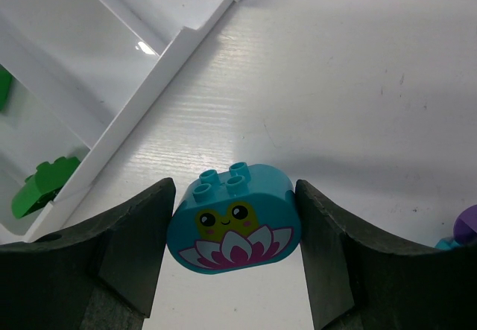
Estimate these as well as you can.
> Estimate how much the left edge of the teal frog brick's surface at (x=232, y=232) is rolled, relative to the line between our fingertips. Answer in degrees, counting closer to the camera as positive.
0
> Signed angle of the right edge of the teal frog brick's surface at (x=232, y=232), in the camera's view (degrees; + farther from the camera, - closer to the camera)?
-4
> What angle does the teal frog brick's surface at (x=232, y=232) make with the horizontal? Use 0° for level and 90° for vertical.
10 degrees
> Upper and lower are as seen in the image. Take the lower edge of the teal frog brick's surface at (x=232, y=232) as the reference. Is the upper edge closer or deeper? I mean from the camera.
closer
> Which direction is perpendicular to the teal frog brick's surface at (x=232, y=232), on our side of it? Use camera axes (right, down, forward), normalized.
[-0.03, 0.36, -0.93]
